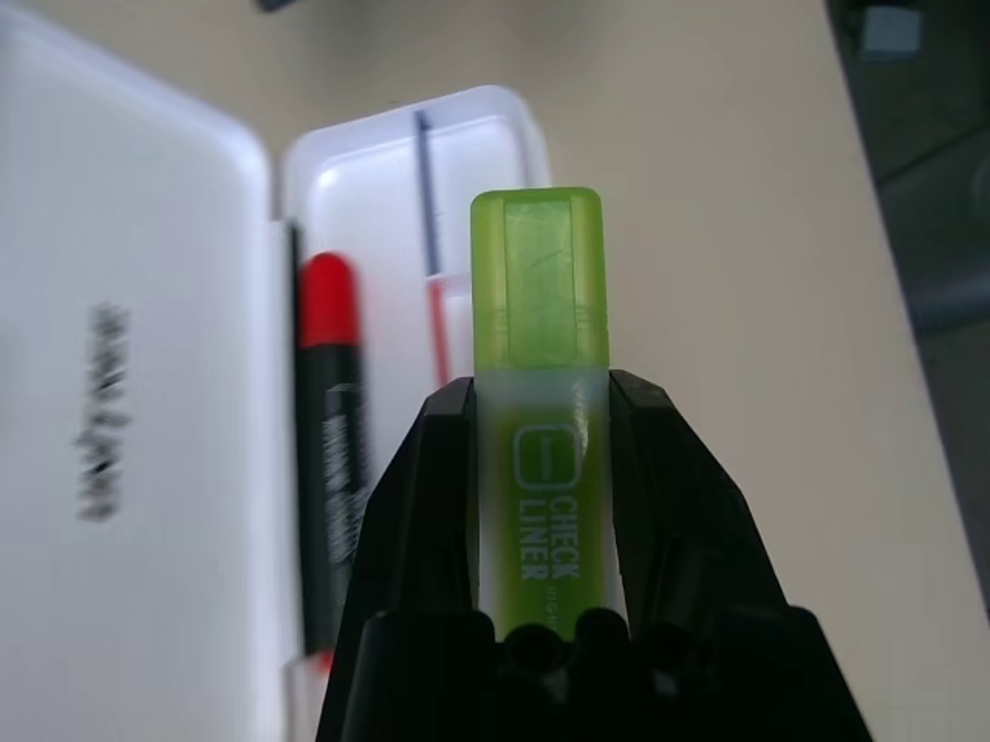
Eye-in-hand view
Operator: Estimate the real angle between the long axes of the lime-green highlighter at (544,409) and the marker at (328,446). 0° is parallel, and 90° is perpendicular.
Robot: 13°
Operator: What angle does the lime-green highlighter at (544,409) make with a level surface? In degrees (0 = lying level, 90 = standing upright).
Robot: 10°
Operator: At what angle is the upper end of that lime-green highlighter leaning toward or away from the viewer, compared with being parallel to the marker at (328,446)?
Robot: 11° toward the viewer
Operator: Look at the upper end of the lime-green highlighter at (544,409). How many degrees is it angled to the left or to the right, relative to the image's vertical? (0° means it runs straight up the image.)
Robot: 0°
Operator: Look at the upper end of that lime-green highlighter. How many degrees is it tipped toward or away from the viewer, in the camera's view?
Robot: 2° away from the viewer
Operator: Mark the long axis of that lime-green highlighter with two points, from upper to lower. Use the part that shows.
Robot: (546,189) and (542,639)
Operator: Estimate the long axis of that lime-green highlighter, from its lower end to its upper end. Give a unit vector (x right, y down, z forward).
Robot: [0.01, -1.00, 0.09]
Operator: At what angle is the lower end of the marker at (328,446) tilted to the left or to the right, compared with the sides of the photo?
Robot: 0°
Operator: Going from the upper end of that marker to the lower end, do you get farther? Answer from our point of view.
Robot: no
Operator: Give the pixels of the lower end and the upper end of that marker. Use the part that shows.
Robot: (329,652) and (328,254)
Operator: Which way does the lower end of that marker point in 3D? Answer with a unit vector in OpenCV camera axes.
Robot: [0.08, 0.95, -0.29]
